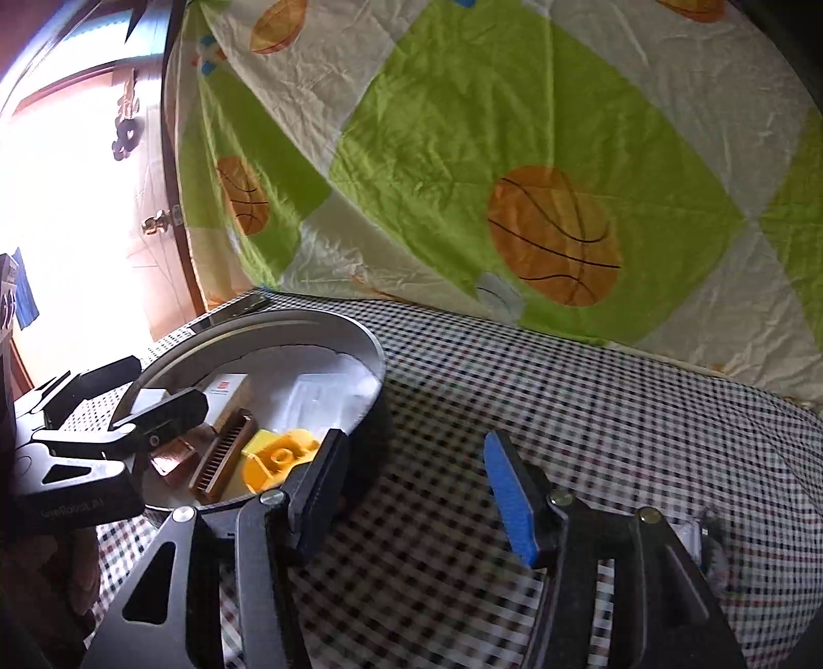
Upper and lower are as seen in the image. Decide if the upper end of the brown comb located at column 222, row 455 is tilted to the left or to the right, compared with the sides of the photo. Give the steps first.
Ends: upper column 249, row 412; lower column 198, row 499
Result: to the right

